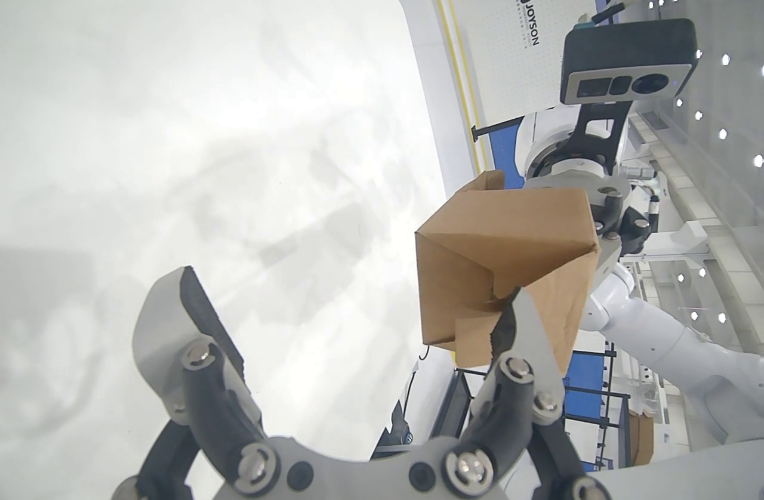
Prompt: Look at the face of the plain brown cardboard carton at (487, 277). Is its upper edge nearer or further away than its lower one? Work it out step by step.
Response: Normal (right, down, forward): [-0.46, 0.43, -0.78]
Result: nearer

